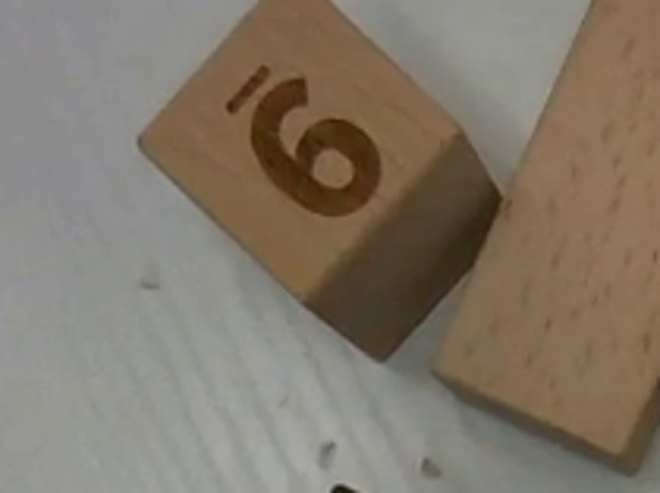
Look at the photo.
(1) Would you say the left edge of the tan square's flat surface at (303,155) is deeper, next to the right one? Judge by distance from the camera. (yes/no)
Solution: yes
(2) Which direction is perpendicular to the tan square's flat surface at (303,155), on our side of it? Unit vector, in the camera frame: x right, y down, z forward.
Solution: x=-0.33, y=-0.31, z=-0.89
